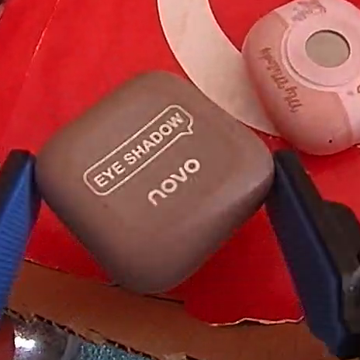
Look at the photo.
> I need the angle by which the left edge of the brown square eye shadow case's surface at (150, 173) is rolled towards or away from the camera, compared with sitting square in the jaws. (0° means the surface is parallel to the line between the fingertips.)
3 degrees away
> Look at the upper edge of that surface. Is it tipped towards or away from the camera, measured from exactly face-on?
away
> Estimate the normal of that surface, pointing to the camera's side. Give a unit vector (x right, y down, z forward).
x=0.01, y=-0.40, z=-0.92
